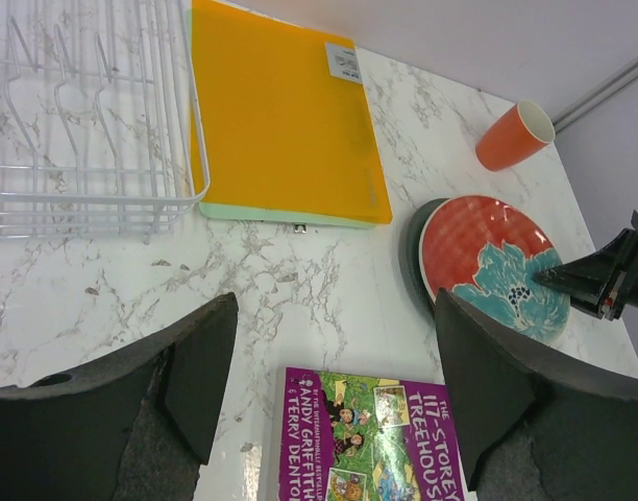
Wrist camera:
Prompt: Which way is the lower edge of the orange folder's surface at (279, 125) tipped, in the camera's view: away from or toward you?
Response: toward

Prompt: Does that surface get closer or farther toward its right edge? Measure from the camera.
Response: farther

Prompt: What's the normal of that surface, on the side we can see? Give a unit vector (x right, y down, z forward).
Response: (0.36, -0.41, -0.84)

